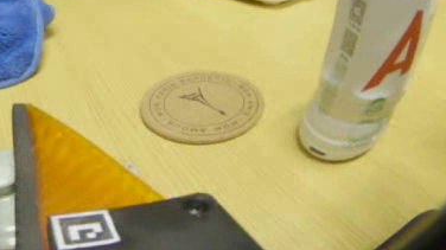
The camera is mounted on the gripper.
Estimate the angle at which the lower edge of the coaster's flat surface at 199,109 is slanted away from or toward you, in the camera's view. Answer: toward by 49 deg
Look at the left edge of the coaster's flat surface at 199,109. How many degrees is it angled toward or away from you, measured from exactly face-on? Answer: toward by 7 deg
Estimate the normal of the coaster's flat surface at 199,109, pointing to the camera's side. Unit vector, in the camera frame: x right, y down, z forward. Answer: [0.12, -0.73, -0.68]
